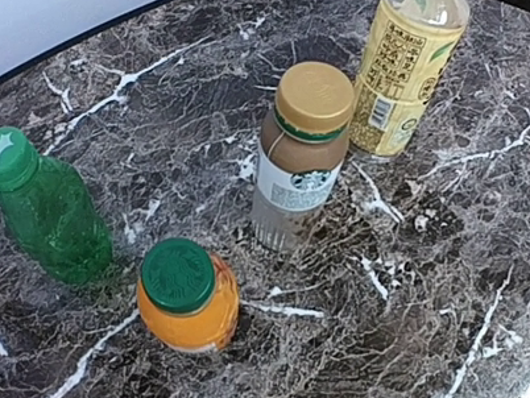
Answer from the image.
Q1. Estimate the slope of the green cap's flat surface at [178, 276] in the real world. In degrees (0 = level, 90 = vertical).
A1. 3°

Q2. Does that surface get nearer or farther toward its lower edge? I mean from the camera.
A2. Nearer

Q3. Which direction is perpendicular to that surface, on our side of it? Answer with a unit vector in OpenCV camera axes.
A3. x=0.06, y=-0.41, z=-0.91

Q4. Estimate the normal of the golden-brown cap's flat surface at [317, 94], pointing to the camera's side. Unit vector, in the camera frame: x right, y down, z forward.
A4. x=0.08, y=-0.41, z=-0.91

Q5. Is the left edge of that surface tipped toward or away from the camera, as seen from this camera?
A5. Toward the camera

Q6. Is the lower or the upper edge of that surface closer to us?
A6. The lower edge

